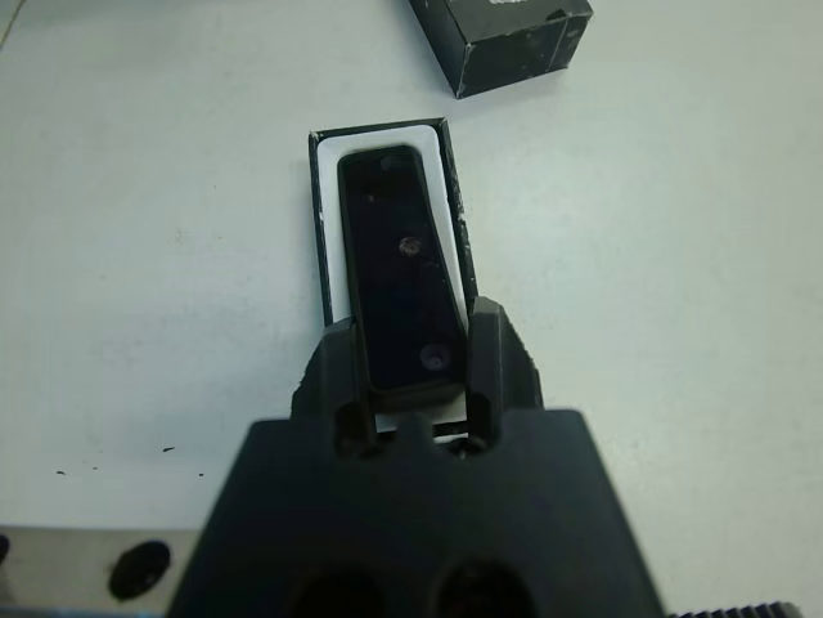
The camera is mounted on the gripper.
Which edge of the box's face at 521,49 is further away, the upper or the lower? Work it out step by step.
Normal (right, down, forward): (0.34, 0.90, -0.28)
Result: the lower edge
